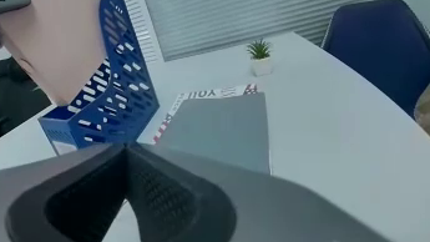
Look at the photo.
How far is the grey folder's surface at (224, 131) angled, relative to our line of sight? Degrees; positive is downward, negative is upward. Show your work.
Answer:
Normal (right, down, forward): x=-0.17, y=-0.81, z=-0.57
Result: -52
